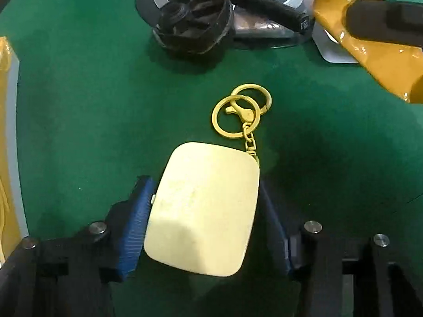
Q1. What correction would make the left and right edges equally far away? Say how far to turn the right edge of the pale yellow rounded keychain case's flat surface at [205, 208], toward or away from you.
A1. 0°

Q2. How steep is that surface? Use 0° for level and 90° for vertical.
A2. 6°

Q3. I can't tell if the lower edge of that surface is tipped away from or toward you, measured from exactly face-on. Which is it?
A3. toward me

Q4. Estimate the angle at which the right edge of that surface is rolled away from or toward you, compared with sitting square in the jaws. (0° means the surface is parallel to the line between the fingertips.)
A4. toward me by 1°

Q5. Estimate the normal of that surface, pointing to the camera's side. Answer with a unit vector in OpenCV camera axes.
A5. (0.02, -0.46, -0.89)

